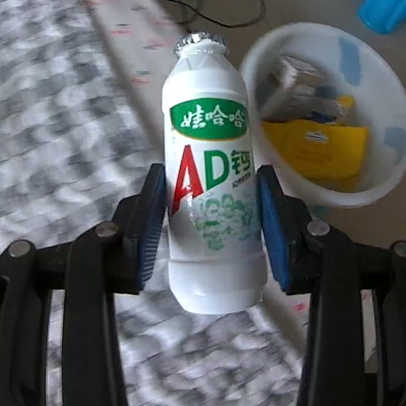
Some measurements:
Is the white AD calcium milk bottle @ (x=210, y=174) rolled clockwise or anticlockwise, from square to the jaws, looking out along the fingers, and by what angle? 6 degrees anticlockwise
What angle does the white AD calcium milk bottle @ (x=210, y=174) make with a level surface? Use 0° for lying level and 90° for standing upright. 8 degrees
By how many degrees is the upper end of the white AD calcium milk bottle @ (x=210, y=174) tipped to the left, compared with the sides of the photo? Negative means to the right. 4
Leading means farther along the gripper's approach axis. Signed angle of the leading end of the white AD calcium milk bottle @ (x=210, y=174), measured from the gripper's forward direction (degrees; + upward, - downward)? 53
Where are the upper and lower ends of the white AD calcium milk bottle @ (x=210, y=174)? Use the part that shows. (x=199, y=32) and (x=221, y=313)
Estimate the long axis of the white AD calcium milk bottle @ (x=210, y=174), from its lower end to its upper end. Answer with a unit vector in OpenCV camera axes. (-0.07, -1.00, 0.03)
